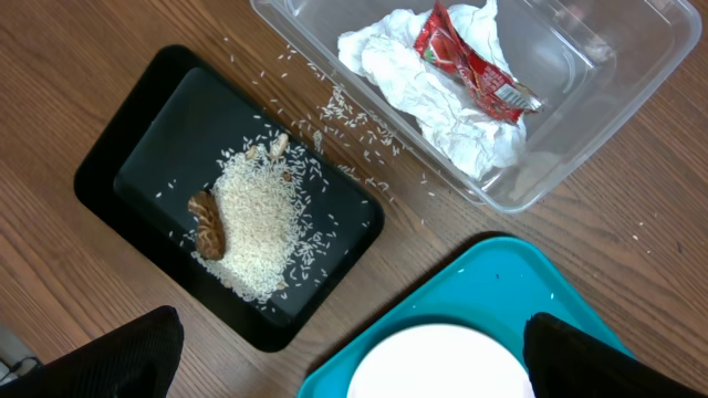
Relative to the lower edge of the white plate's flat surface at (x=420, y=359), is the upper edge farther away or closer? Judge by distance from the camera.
closer
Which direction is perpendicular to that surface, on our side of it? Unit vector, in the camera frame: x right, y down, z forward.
[-0.09, 0.09, -0.99]
